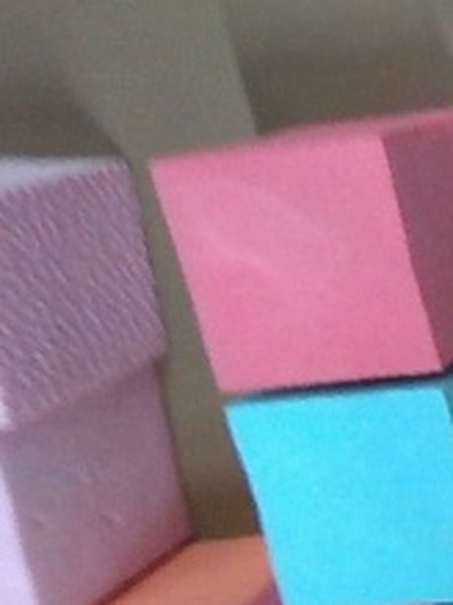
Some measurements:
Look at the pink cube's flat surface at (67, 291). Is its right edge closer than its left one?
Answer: no
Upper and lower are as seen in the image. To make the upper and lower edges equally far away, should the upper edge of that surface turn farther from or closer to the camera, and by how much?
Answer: 0°
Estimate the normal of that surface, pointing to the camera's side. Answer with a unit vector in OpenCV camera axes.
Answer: [0.82, 0.00, -0.57]
